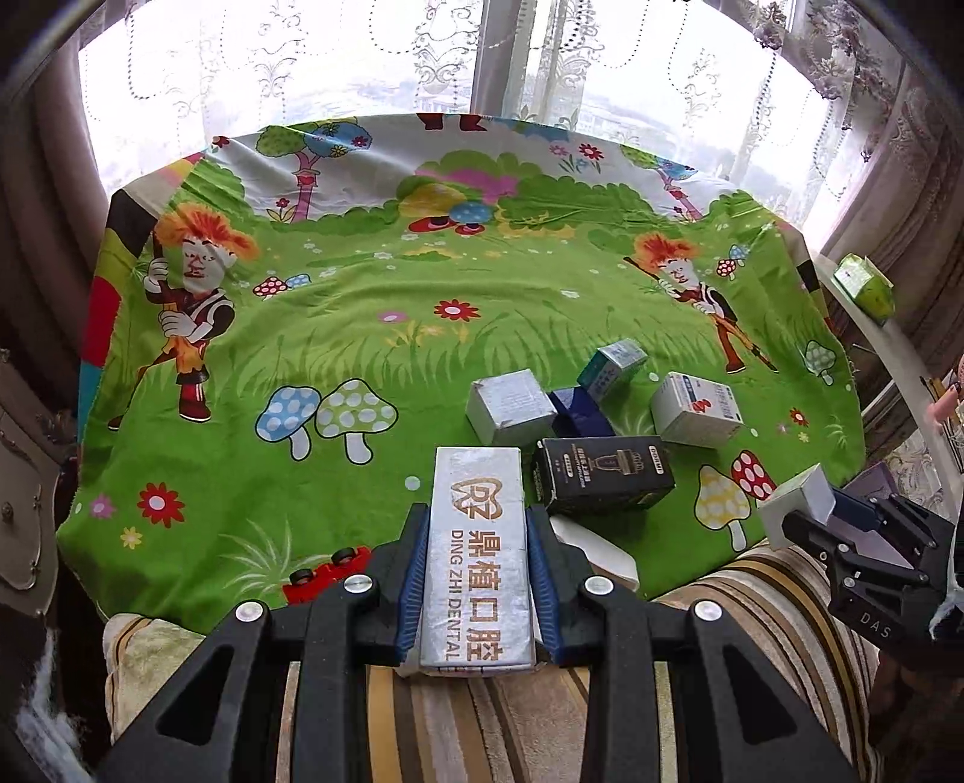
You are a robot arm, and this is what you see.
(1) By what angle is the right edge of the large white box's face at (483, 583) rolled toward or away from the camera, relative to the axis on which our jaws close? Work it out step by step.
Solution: Normal (right, down, forward): (0.00, -0.72, -0.69)
Line between the fingertips: (1.00, 0.01, 0.03)
Result: 1° toward
